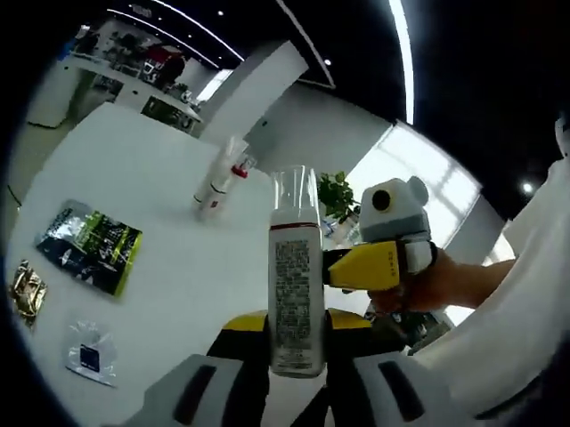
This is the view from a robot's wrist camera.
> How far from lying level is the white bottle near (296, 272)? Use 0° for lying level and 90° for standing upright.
39°.
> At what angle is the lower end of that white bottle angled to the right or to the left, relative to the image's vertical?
0°.
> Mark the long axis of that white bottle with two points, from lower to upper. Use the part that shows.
(295, 377) and (296, 166)
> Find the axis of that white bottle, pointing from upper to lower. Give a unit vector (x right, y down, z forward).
x=-0.02, y=0.93, z=-0.37
